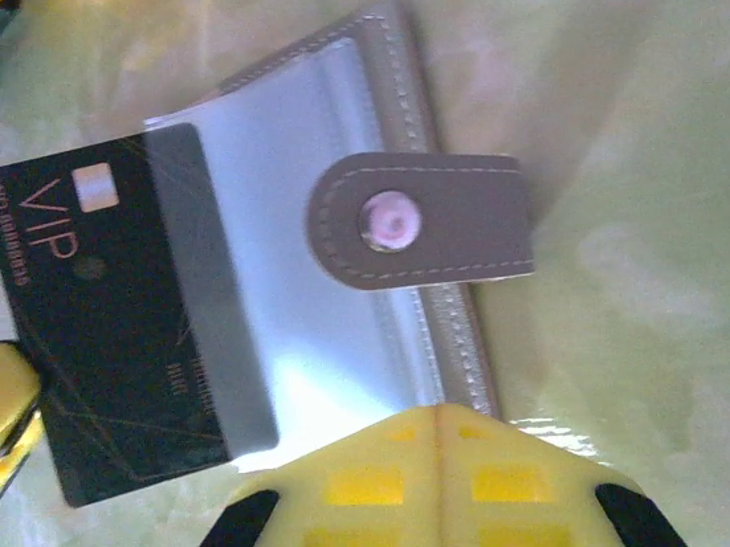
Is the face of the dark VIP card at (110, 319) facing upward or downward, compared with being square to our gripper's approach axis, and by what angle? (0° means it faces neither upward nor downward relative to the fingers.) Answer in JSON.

{"direction": "up", "degrees": 26}

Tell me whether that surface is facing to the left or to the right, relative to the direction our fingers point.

Right.

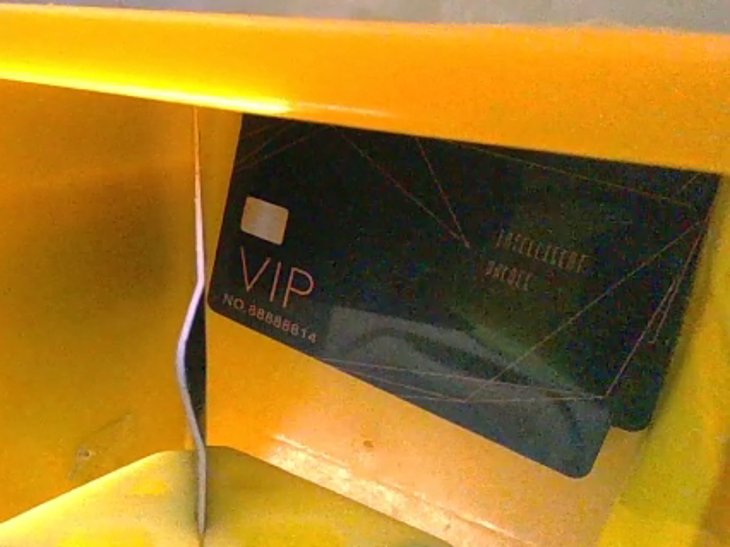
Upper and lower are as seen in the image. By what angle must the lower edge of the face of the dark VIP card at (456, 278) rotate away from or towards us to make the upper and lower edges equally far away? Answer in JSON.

{"turn": "towards", "degrees": 16}

